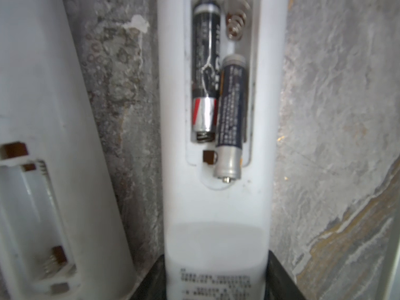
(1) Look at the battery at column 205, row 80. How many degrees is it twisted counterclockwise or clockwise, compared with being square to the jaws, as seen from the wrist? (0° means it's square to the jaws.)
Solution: CW by 3°
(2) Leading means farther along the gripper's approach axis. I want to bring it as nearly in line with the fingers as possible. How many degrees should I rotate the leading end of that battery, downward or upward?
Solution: Turn it down by 66°
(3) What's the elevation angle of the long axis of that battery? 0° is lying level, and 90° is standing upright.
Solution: 7°
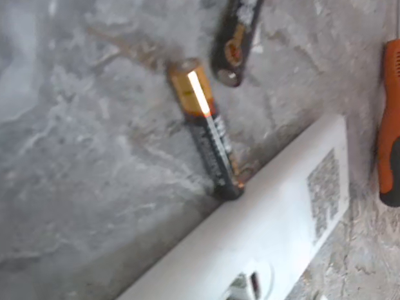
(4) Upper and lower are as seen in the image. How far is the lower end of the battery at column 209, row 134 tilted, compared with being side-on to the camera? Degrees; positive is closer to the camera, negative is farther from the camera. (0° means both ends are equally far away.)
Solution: -25
